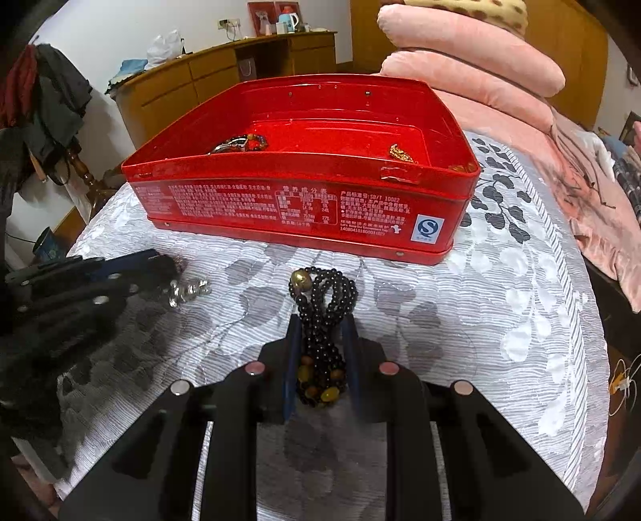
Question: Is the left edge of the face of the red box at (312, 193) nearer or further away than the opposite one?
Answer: further away

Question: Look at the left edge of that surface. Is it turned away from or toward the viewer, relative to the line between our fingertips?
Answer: away

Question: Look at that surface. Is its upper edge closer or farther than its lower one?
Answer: closer

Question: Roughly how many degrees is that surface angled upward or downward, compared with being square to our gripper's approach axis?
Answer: 39° down

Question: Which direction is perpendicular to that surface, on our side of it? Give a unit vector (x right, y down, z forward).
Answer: (-0.23, 0.78, -0.59)

